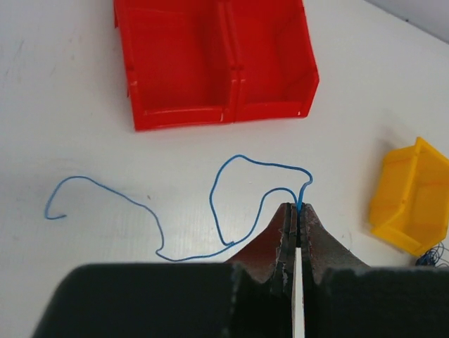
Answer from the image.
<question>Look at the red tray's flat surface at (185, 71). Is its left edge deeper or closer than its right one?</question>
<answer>closer</answer>
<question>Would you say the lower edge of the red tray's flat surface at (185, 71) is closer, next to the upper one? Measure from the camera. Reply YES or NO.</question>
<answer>YES</answer>
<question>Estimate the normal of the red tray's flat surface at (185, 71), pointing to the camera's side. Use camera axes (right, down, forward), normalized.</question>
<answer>(0.25, -0.12, -0.96)</answer>
